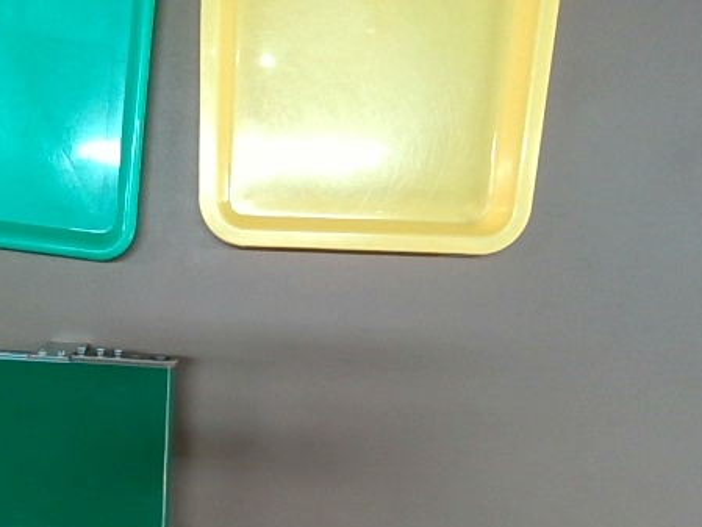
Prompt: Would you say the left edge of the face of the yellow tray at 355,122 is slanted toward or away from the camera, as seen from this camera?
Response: toward

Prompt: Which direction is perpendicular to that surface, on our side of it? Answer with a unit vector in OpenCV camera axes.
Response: [0.16, 0.05, -0.99]

